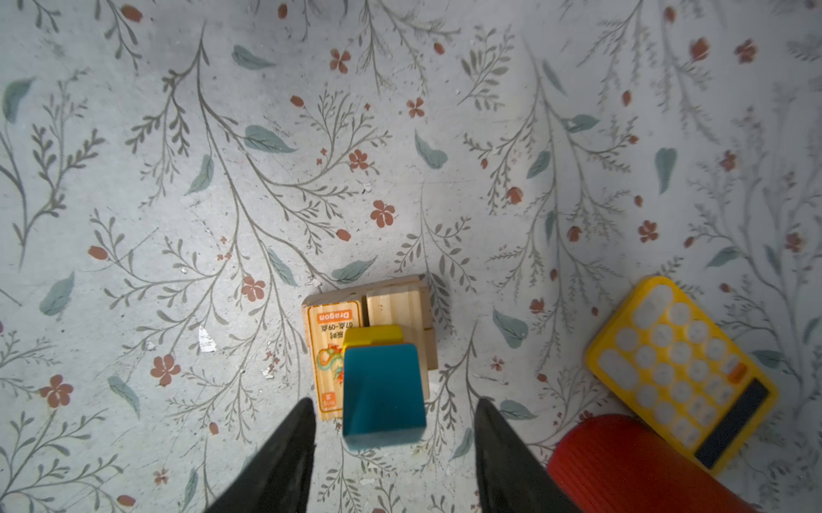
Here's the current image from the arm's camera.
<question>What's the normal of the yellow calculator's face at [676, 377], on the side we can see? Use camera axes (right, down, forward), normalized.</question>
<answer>(0.12, 0.07, -0.99)</answer>
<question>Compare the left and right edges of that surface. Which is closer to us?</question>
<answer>Left</answer>
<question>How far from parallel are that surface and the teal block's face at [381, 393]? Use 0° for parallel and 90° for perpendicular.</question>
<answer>43 degrees</answer>
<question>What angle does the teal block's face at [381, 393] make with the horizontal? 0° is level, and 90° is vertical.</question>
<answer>45 degrees</answer>
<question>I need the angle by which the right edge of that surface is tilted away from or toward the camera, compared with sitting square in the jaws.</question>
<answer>Toward by 3 degrees</answer>
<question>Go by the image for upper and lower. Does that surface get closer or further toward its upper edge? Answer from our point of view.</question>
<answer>Further</answer>
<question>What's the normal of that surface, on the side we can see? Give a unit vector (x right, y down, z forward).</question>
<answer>(-0.01, -0.62, -0.79)</answer>
